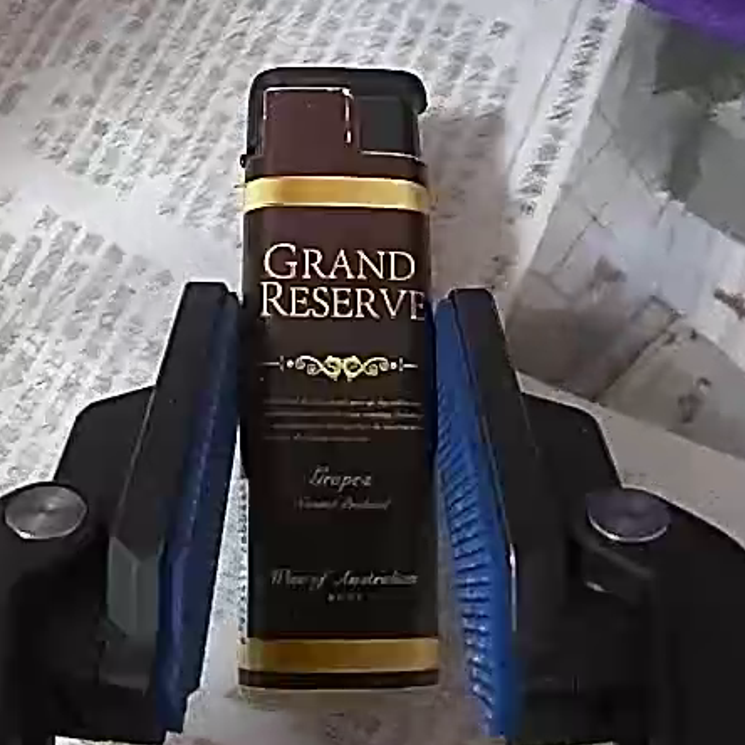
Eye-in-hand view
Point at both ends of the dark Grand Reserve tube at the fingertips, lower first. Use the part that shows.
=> (346, 689) and (332, 67)
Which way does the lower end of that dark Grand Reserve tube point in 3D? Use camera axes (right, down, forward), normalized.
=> x=0.03, y=0.99, z=-0.16
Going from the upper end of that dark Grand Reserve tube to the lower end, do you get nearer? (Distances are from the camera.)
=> Yes.
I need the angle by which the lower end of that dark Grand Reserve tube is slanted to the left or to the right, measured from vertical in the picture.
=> Right by 1 degree.
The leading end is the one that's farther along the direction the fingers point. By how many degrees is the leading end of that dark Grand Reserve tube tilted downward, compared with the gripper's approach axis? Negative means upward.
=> -48
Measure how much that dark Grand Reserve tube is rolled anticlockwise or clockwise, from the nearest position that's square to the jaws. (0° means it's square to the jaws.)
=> Anticlockwise by 2 degrees.
